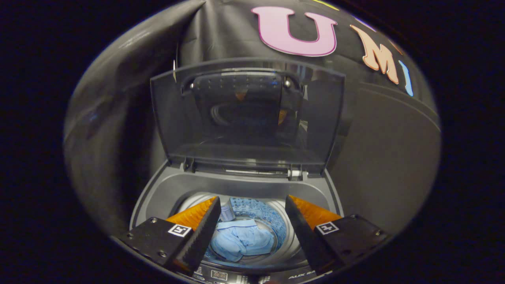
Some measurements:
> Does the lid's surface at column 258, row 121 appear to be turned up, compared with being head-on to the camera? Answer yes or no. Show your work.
Normal (right, down, forward): x=-0.09, y=0.48, z=-0.87
Result: no
